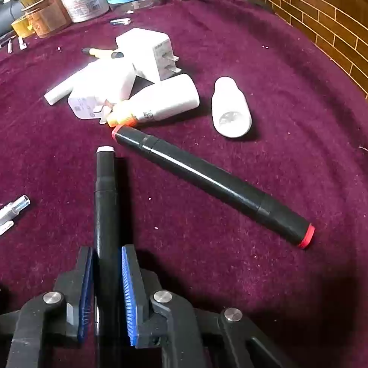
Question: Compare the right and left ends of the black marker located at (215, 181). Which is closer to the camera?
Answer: Right.

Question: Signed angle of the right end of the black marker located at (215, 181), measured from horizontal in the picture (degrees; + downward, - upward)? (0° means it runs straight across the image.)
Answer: 30

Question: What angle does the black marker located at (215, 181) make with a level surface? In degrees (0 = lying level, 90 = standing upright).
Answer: 0 deg.

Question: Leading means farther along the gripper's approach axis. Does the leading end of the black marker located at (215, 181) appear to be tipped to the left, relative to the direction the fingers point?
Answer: Yep.

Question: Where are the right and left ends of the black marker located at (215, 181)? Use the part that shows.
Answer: (310, 241) and (113, 129)

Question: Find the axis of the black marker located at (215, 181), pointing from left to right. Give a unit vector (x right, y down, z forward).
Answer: (0.83, 0.47, -0.31)

